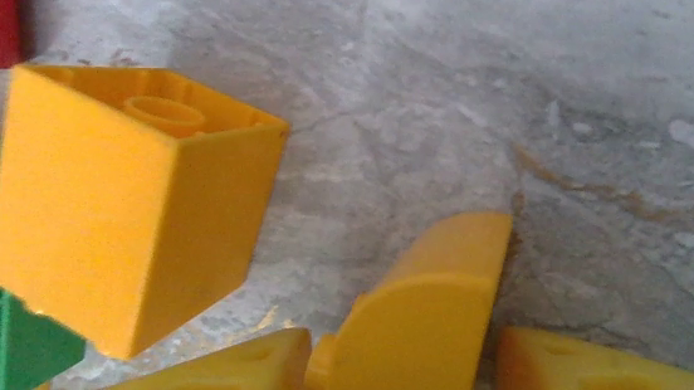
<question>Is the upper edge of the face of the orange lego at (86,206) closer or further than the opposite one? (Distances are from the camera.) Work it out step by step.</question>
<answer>Normal (right, down, forward): x=-0.37, y=0.22, z=-0.90
Result: closer</answer>
